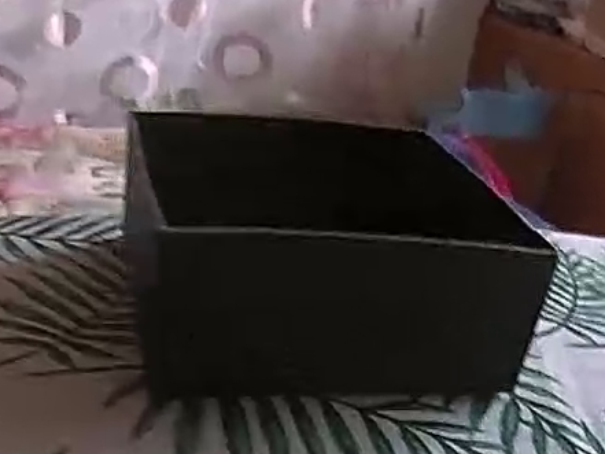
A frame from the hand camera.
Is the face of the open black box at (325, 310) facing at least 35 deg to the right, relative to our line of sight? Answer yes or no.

no

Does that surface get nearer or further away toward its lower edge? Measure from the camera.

further away

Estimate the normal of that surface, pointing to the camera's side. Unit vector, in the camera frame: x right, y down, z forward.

(0.24, 0.43, -0.87)

